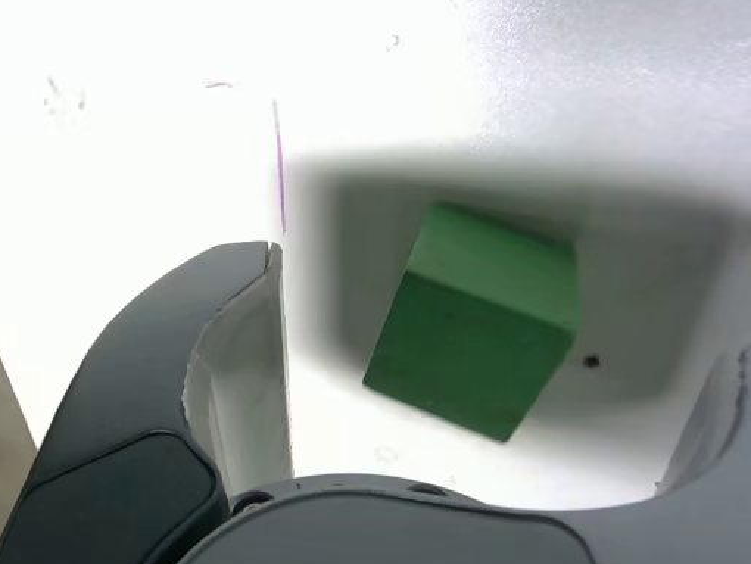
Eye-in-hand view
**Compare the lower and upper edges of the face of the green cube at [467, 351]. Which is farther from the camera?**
The lower edge.

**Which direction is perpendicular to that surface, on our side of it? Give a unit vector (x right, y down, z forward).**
[-0.23, 0.48, -0.85]

